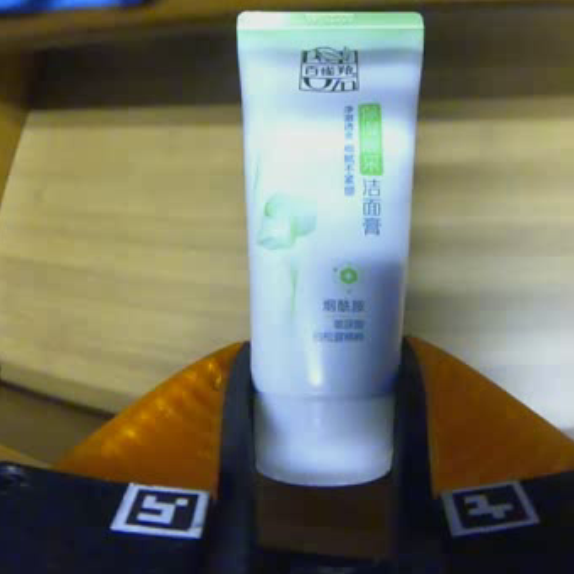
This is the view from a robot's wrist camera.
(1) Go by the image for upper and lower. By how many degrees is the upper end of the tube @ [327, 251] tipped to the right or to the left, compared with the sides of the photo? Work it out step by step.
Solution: Ends: upper [327, 10]; lower [326, 488]
Result: 0 degrees
